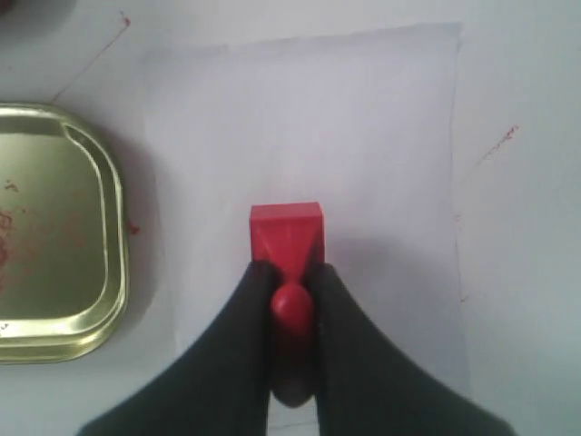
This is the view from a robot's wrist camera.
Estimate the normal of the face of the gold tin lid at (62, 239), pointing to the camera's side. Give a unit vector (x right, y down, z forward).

(0.11, 0.21, -0.97)

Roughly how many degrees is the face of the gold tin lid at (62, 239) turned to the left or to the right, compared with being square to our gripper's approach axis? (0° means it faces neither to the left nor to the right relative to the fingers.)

right by 5 degrees

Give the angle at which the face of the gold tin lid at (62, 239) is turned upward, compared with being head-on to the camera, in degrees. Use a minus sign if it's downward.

-15

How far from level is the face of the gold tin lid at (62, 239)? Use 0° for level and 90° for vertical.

2 degrees

